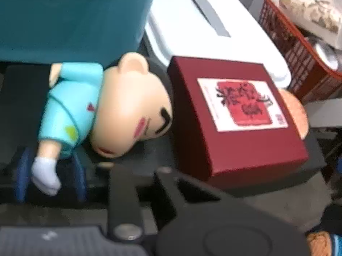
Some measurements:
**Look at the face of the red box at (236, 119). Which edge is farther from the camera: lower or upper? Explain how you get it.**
Normal (right, down, forward): [0.34, -0.55, -0.76]
Result: The upper edge.

